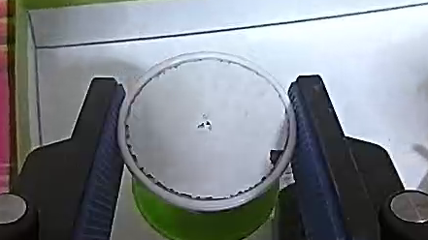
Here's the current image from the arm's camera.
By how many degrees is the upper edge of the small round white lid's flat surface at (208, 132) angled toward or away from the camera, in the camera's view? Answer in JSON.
{"direction": "away", "degrees": 20}
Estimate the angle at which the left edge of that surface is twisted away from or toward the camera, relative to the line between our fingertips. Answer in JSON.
{"direction": "none", "degrees": 0}
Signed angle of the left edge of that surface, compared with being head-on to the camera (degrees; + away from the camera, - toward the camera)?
-1
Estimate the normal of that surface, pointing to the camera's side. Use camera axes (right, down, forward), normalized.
(0.03, -0.37, -0.93)
